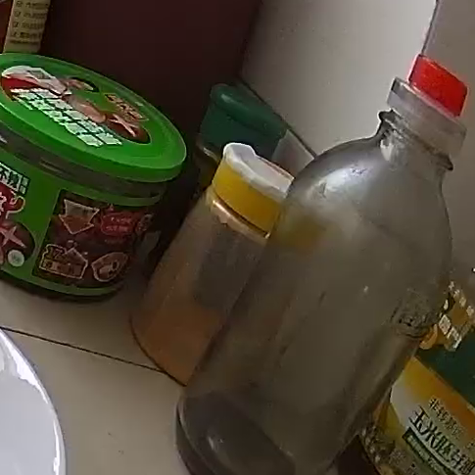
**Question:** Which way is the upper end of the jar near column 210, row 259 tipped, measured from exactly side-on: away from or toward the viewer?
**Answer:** toward

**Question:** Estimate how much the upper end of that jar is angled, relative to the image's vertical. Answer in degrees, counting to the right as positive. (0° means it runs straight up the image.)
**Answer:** 29

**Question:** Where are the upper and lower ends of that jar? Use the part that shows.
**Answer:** column 263, row 155 and column 150, row 361

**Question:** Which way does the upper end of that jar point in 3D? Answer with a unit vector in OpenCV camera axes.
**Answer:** (0.51, -0.82, -0.27)

